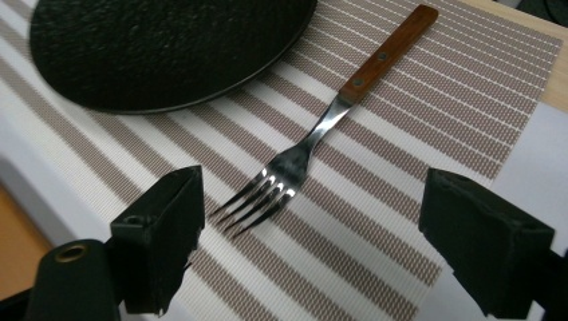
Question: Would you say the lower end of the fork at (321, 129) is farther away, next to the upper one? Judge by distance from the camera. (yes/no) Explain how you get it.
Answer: Ends: lower (230, 236); upper (428, 4)
Axis, upper to lower (right, down, forward): x=-0.64, y=0.75, z=-0.17
Result: no

